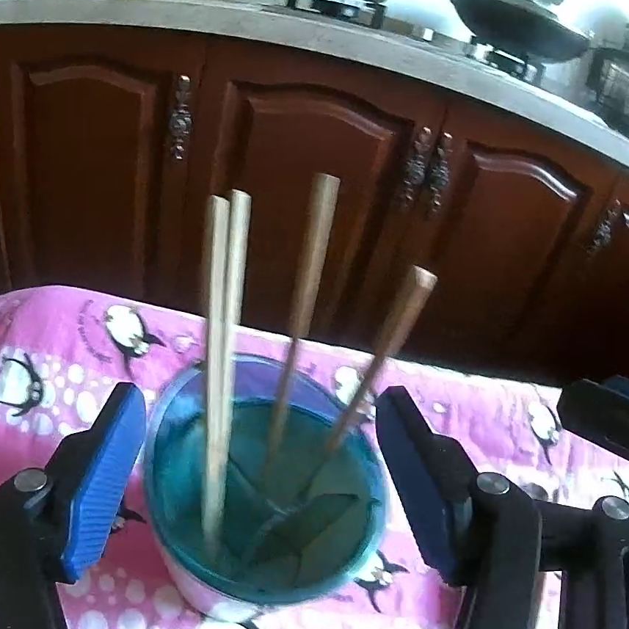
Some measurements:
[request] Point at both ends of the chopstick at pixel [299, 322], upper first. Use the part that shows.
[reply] [329, 174] and [266, 468]
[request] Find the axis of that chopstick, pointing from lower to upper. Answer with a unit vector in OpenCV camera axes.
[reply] x=0.21, y=-0.94, z=-0.27
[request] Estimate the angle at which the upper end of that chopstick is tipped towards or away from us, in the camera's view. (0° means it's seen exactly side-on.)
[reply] Towards by 19°.
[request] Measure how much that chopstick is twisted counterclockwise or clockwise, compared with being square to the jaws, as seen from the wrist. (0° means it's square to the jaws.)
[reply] CW by 10°.
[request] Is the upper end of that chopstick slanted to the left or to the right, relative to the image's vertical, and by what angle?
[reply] Right by 12°.
